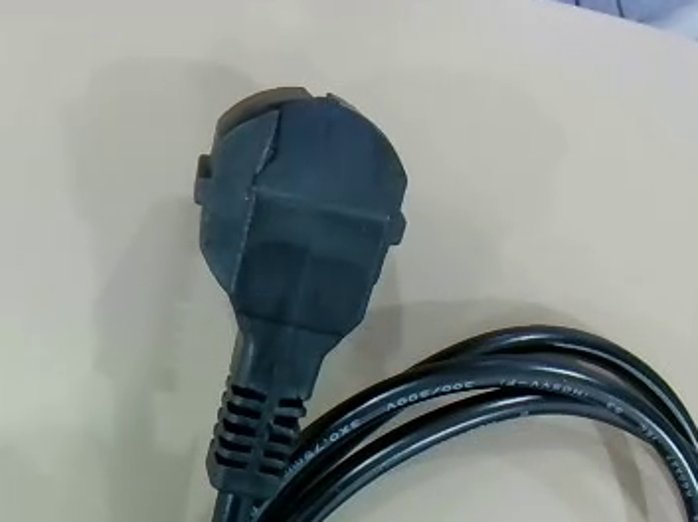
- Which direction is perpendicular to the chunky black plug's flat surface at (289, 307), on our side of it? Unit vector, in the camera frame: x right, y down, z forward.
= x=0.23, y=0.22, z=-0.95
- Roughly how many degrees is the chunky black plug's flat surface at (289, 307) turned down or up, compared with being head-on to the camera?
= 16 degrees down.
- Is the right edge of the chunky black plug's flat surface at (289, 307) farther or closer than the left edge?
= Farther.
